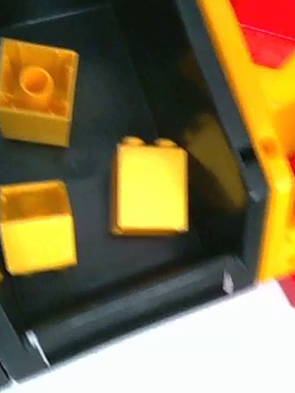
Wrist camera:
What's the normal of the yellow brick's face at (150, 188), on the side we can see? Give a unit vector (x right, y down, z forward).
[0.18, -0.16, -0.97]
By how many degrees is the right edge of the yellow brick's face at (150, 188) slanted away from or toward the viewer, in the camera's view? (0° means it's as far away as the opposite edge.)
11° away
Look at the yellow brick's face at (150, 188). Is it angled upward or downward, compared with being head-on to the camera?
up
